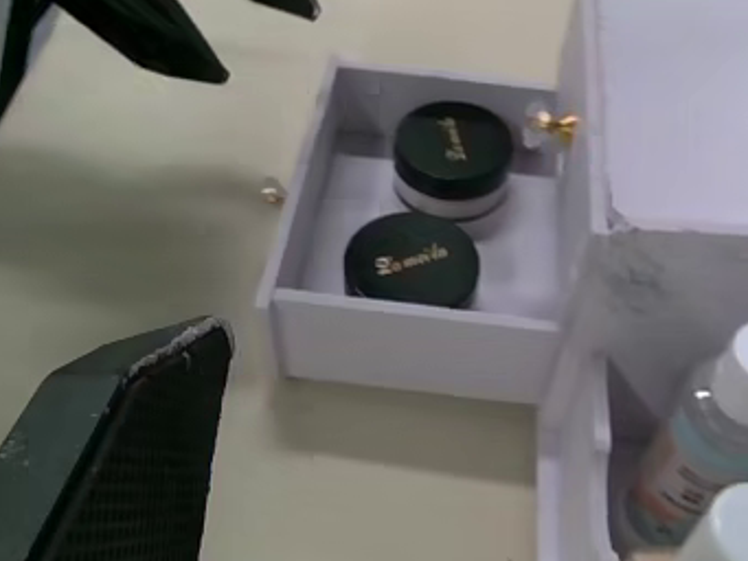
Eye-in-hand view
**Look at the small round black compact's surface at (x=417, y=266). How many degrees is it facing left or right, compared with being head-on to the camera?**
4 deg right

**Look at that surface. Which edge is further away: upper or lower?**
the upper edge

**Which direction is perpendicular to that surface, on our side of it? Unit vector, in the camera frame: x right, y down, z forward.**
[0.02, -0.64, -0.77]

